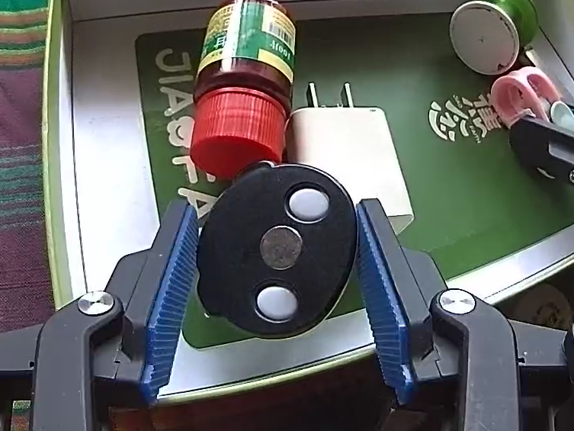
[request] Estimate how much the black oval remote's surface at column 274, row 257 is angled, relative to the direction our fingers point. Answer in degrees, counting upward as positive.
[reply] 37
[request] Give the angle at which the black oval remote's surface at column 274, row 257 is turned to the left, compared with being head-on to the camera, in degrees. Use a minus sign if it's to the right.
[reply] 4
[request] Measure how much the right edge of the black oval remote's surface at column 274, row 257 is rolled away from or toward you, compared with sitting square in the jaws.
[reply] toward me by 6°
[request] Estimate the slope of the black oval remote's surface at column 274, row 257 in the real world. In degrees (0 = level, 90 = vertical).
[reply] 21°
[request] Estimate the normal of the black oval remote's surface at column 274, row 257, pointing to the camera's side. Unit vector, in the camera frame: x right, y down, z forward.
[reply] x=-0.05, y=-0.11, z=-0.99
